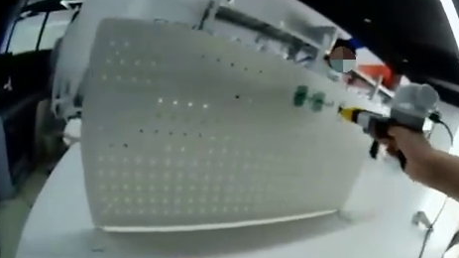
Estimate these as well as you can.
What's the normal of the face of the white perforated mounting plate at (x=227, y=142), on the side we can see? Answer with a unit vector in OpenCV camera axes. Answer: x=0.30, y=0.29, z=-0.91
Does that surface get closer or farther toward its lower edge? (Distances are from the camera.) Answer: Farther.
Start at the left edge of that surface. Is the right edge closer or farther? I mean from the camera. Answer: Farther.
